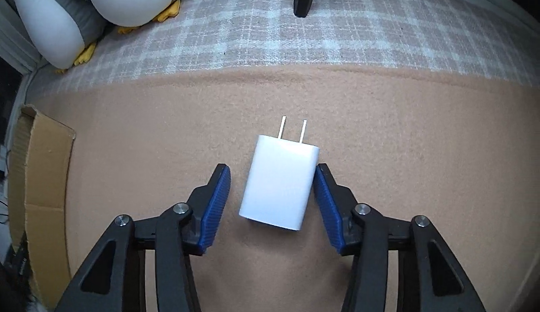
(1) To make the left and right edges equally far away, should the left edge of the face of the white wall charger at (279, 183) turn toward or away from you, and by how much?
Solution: turn it 4 degrees toward me
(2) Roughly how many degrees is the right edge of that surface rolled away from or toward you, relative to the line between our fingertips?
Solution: 7 degrees toward
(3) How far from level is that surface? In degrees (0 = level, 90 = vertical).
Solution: 3 degrees
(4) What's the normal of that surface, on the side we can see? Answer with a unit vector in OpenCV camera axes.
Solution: (-0.12, -0.13, -0.98)
